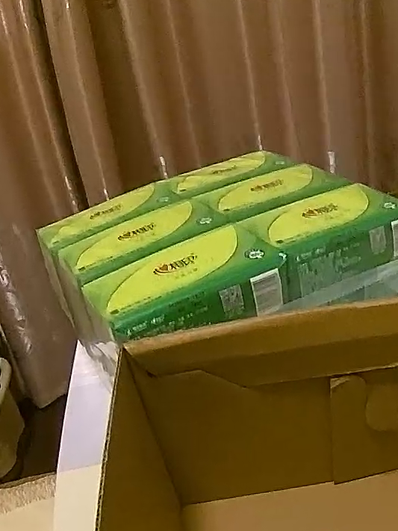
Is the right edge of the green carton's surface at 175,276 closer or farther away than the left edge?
Closer.
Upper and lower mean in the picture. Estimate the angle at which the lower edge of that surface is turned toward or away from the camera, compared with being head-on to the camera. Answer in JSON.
{"direction": "toward", "degrees": 60}
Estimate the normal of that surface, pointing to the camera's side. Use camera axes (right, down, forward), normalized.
(-0.16, -0.86, -0.48)
